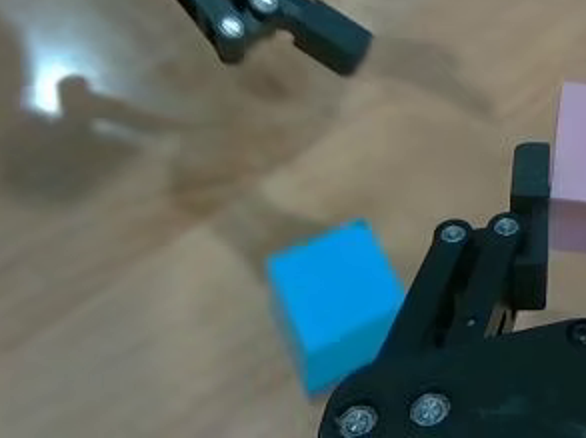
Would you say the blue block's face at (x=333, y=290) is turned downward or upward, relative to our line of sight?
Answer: Up.
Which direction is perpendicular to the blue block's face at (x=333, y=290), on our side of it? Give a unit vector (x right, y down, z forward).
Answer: [-0.02, -0.47, -0.88]
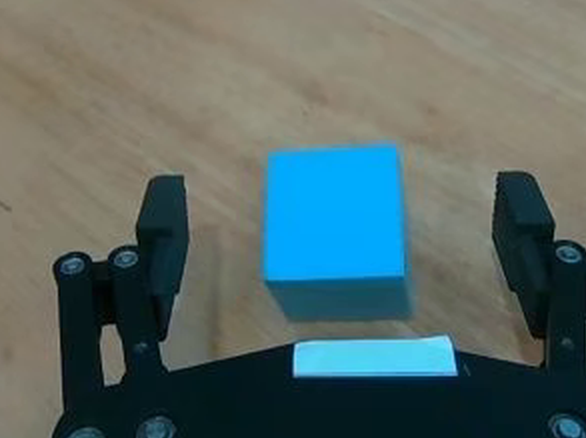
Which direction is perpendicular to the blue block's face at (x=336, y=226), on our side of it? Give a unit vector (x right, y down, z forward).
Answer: [-0.18, -0.37, -0.91]
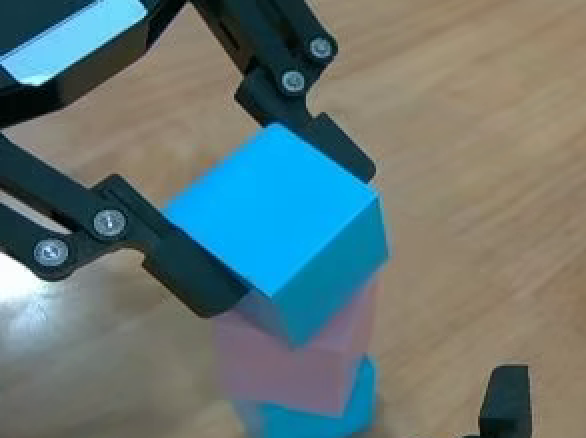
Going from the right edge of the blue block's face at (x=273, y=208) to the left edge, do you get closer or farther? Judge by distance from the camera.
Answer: Farther.
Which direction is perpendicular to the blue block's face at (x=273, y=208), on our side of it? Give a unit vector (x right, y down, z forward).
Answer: [-0.16, -0.47, -0.87]
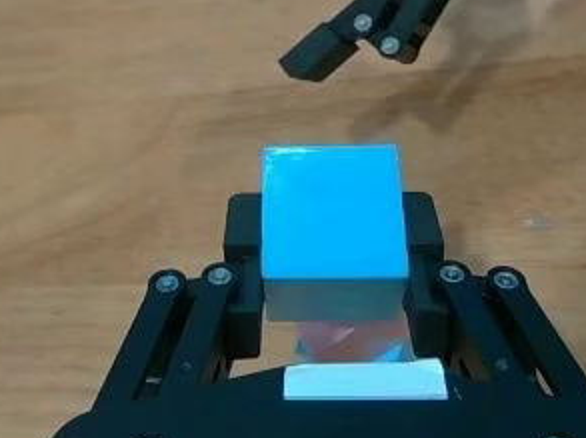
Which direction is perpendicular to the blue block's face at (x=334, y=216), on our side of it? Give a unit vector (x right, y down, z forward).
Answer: [-0.01, -0.41, -0.91]
